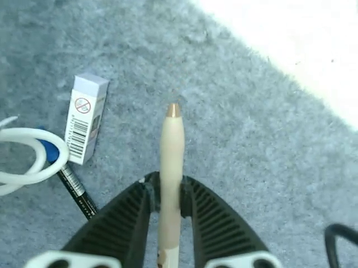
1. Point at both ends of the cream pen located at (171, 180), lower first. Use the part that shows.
(167, 267) and (174, 103)
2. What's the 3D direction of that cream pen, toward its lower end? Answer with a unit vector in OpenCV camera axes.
x=-0.05, y=0.95, z=0.31
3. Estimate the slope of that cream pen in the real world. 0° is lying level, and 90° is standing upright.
8°.
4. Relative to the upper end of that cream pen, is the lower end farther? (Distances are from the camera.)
Yes.
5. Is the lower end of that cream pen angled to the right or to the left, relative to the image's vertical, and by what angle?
To the left by 2°.
